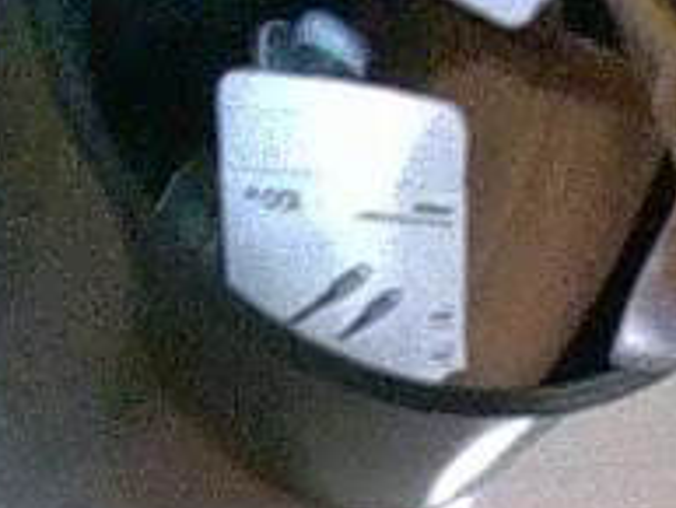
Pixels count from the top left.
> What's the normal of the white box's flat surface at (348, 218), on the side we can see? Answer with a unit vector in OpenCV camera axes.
[0.24, -0.21, -0.95]
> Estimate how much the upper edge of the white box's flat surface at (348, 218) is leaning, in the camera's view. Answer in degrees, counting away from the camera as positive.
14
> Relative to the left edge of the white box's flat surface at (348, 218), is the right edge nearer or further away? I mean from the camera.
further away
